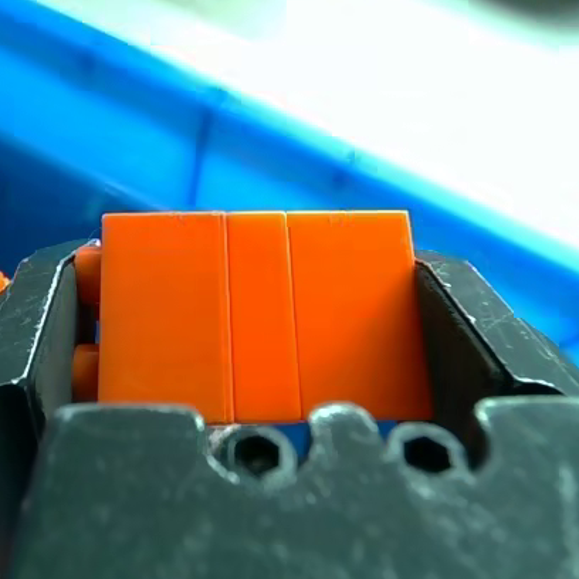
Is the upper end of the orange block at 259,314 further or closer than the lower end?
Further
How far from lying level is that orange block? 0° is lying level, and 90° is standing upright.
6 degrees
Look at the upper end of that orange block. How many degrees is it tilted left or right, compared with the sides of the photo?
Left by 6 degrees
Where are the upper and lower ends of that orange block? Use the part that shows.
249,211 and 270,420
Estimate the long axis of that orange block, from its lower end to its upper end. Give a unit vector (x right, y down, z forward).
x=-0.11, y=-0.96, z=0.26
